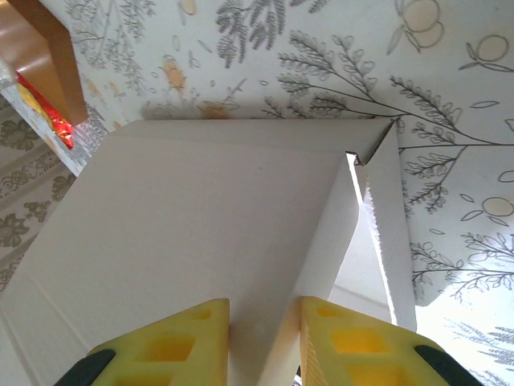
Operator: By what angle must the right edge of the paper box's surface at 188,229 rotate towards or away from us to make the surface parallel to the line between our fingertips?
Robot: Turn it 32° away from us.
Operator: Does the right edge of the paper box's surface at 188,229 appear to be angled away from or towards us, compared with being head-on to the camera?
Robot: Towards us.
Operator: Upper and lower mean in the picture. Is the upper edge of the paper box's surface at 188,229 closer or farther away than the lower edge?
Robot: Farther away.
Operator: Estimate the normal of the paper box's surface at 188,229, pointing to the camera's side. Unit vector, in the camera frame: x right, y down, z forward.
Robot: [-0.55, -0.42, -0.72]
